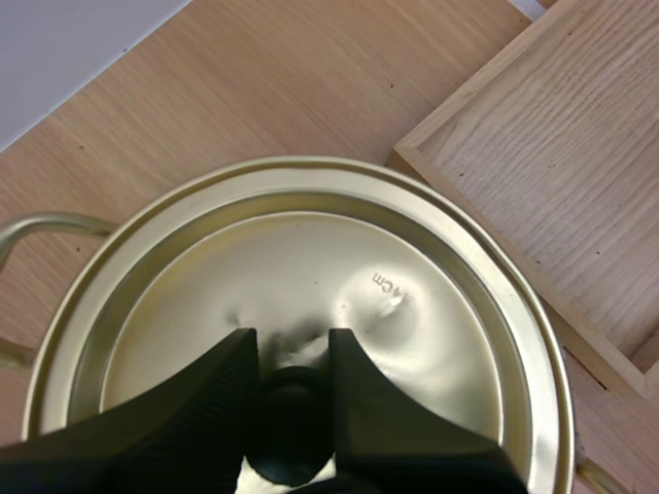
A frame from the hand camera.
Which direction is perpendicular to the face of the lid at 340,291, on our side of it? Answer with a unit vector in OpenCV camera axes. [-0.04, -0.11, -0.99]
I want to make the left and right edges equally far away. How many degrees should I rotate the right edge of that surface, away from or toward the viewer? Turn it 1 degree away from the viewer.
